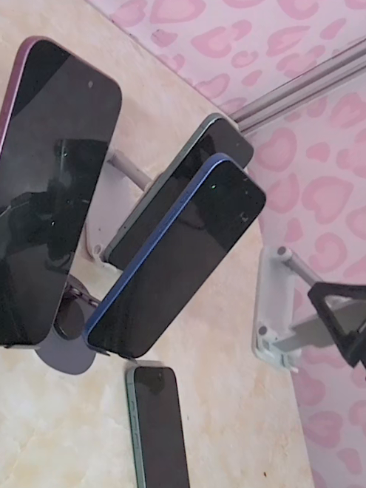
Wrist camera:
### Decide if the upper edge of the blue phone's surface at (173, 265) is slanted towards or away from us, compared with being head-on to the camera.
Towards us.

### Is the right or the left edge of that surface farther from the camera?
The right edge.

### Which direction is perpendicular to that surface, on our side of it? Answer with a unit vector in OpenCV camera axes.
[0.57, 0.54, -0.62]

